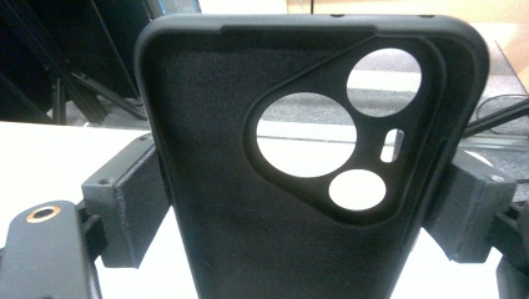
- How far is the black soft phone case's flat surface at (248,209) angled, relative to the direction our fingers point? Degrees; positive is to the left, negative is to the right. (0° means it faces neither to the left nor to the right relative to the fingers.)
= 4
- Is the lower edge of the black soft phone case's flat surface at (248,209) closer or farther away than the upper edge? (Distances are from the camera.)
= Farther away
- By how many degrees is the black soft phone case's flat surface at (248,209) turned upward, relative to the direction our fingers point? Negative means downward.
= -9
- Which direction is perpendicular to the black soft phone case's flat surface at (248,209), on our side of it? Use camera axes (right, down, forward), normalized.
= (-0.07, 0.44, -0.89)
